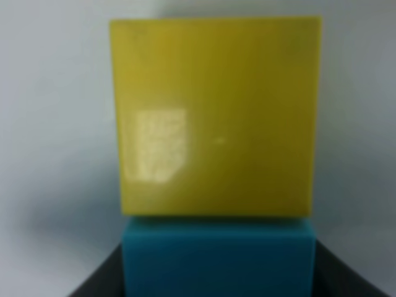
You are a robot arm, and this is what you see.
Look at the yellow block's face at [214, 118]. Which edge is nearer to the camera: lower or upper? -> Upper
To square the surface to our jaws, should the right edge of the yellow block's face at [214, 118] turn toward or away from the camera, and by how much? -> Turn it 5° away from the camera
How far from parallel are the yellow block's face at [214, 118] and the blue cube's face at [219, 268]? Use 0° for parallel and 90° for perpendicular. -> 6°
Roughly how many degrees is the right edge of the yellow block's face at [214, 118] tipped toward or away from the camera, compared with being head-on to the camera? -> 2° toward
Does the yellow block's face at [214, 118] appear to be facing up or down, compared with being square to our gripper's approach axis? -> Up
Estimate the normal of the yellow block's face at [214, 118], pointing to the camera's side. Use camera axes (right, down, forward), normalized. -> x=-0.08, y=0.23, z=-0.97
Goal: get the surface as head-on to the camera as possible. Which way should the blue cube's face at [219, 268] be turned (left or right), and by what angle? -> 0°
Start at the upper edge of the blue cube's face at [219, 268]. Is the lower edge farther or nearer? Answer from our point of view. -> Farther
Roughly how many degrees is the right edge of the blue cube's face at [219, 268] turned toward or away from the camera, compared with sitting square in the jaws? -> 3° toward
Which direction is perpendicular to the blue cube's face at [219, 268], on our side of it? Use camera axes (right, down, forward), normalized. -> x=-0.05, y=0.13, z=-0.99
